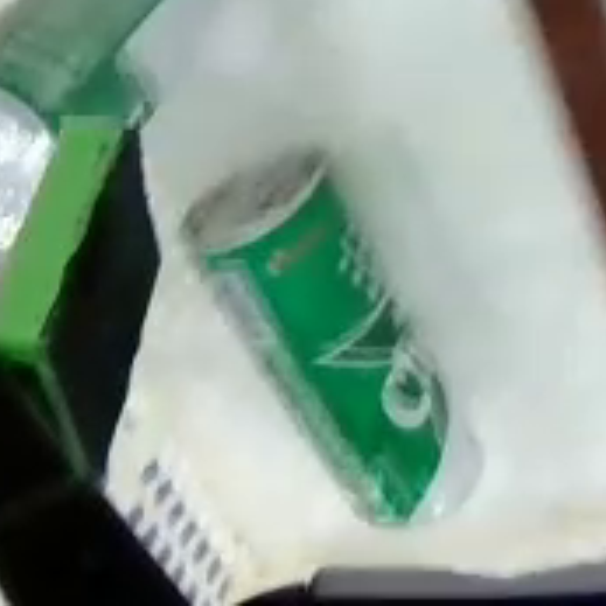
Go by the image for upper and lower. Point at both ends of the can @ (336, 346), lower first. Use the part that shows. (437, 516) and (240, 172)
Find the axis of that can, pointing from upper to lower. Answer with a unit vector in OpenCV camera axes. (0.43, 0.79, 0.43)
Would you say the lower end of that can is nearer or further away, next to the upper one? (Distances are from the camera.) further away
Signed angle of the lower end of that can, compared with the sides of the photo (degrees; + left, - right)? -30
